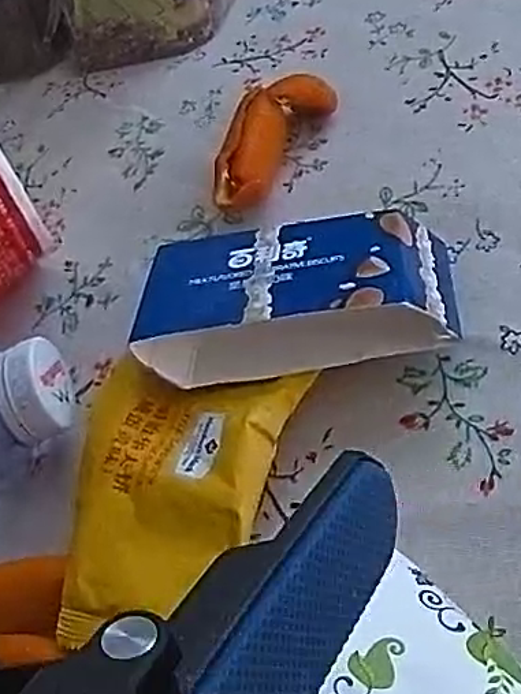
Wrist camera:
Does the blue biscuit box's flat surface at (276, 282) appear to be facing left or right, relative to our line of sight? Left.
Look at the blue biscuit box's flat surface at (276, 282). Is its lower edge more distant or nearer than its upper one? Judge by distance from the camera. Nearer.
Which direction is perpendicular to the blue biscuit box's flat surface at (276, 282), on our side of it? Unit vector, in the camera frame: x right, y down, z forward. x=-0.27, y=-0.76, z=-0.59
